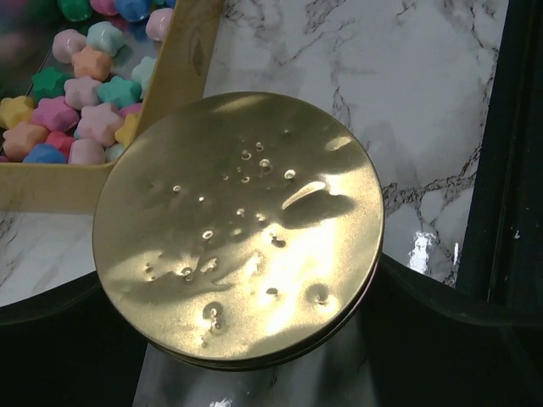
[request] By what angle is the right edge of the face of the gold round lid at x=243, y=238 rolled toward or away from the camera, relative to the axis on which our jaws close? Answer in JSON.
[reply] {"direction": "toward", "degrees": 5}
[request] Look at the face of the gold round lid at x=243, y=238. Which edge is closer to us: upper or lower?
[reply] the lower edge
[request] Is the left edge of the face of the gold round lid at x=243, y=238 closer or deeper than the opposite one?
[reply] deeper
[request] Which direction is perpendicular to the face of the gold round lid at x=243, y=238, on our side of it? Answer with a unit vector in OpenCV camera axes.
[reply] [-0.10, -0.44, -0.89]
